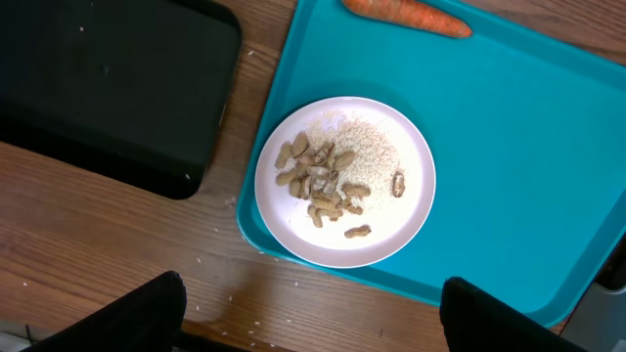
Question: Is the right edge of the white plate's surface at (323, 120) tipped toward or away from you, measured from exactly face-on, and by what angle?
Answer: 0 degrees

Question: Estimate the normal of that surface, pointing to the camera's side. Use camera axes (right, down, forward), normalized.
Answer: (-0.03, 0.30, -0.95)

